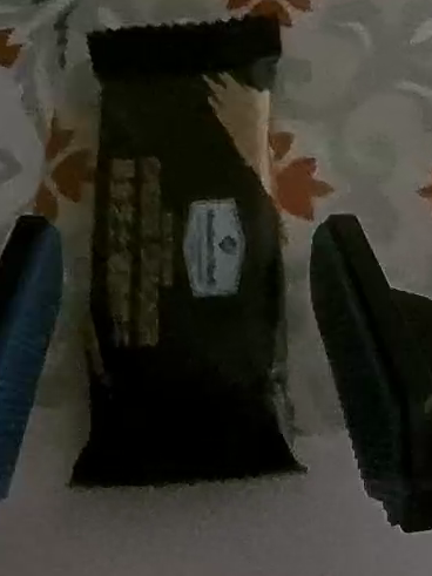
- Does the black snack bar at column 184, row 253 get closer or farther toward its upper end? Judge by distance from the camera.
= Farther.
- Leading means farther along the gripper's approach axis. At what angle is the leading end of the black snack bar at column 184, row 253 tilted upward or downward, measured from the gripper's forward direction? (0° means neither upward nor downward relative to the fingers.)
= 42 degrees up.
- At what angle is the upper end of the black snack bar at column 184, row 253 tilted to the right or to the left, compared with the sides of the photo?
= 0 degrees.
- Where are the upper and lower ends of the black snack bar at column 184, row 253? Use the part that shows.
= column 186, row 16 and column 183, row 488
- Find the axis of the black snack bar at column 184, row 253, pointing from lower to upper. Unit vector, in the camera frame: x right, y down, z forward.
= x=-0.01, y=-0.97, z=0.23
